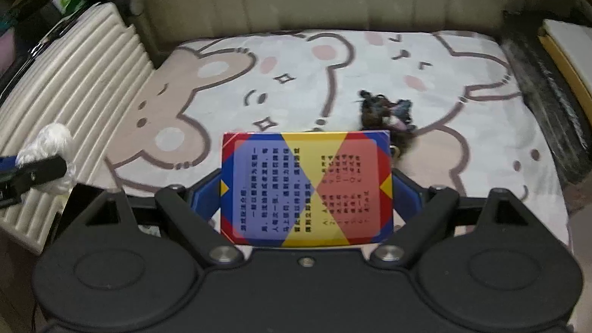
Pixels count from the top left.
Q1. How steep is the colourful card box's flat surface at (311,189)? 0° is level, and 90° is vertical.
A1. 22 deg

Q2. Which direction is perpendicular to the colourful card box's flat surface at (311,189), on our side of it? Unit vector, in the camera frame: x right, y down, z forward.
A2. (-0.02, -0.17, -0.98)

